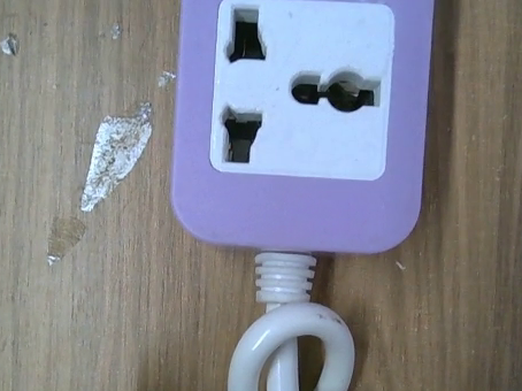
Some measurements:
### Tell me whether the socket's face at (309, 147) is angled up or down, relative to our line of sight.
Up

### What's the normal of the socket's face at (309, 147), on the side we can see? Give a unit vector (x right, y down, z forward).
x=-0.02, y=-0.15, z=-0.99

